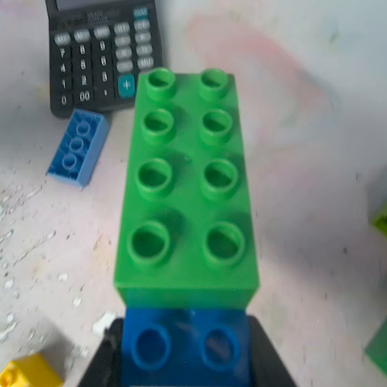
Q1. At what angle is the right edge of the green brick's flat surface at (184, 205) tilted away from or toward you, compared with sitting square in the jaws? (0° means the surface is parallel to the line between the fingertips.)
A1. 2° toward

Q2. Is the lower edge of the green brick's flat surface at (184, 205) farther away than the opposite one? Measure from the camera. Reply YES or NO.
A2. NO

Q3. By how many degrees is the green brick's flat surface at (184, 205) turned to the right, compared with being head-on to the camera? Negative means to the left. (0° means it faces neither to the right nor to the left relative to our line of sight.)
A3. 0

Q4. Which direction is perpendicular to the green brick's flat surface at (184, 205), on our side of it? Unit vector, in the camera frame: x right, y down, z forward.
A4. (0.02, -0.44, -0.90)

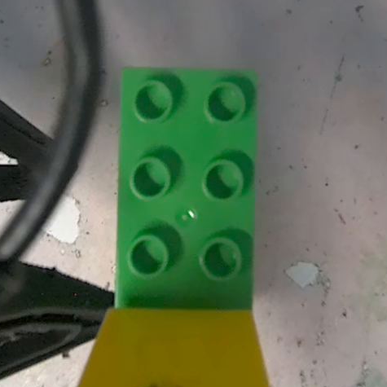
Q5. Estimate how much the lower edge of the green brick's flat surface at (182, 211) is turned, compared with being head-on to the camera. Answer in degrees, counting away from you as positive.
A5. 6

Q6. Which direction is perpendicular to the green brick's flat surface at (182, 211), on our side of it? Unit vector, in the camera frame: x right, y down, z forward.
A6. (0.04, 0.07, -1.00)

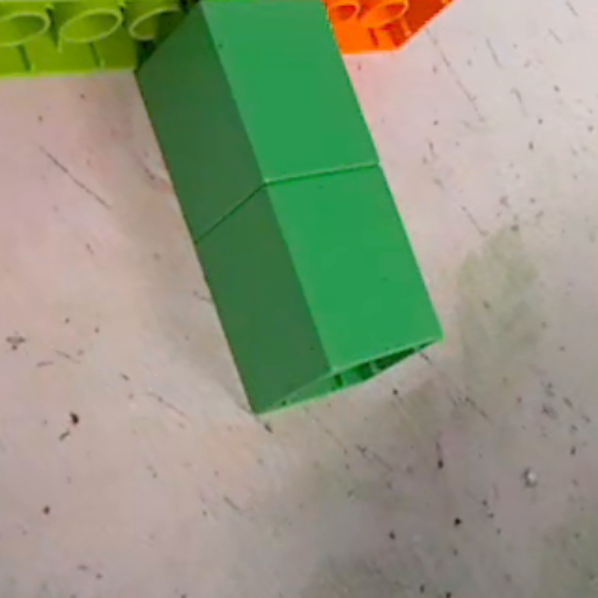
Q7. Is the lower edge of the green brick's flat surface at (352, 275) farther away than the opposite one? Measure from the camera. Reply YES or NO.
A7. NO

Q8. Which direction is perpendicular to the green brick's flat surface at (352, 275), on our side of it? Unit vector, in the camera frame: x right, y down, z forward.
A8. (0.48, -0.33, -0.81)

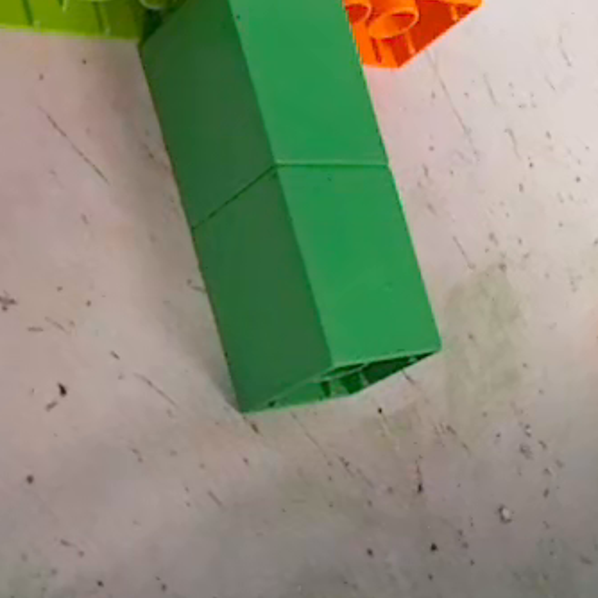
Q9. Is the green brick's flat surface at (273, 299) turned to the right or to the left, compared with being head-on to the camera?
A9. left

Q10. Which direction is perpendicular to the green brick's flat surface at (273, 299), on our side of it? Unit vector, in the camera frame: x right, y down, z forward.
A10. (-0.73, 0.08, -0.68)

